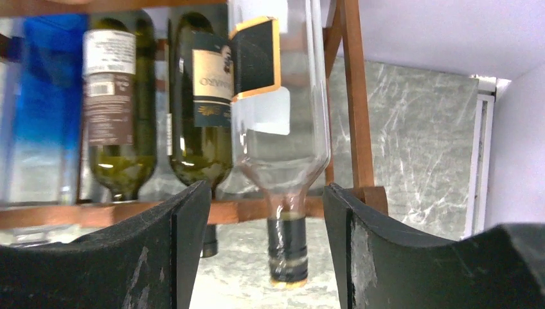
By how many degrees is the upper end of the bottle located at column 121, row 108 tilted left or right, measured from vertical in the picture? left by 4 degrees
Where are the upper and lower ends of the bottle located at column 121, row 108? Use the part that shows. column 115, row 5 and column 127, row 201
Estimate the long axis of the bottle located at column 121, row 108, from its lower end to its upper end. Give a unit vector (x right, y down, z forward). (-0.05, -1.00, -0.04)
